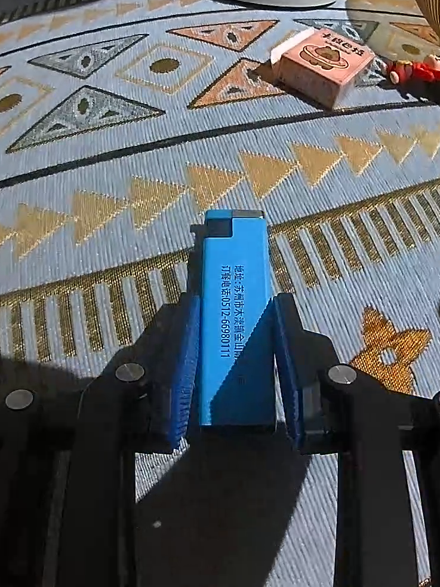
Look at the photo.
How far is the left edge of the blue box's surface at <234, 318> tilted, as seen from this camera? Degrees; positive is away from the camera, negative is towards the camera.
-2
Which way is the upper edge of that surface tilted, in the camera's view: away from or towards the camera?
away
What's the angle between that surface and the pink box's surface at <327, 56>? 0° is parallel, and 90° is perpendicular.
4 degrees
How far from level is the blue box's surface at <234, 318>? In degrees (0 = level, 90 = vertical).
4 degrees
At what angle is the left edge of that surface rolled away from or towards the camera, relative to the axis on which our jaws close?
towards by 1 degree
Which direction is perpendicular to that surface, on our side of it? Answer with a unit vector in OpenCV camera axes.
[0.00, -0.39, -0.92]
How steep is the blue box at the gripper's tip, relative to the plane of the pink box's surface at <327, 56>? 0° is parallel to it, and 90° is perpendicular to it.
3 degrees
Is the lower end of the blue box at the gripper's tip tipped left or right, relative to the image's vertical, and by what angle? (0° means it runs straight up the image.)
right by 1 degree
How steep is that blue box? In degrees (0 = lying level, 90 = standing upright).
3 degrees
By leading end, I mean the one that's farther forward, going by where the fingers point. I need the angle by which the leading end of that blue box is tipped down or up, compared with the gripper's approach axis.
up by 38 degrees
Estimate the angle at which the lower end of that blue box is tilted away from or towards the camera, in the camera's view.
towards by 21 degrees
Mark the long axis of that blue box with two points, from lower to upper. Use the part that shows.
<238, 429> and <233, 210>
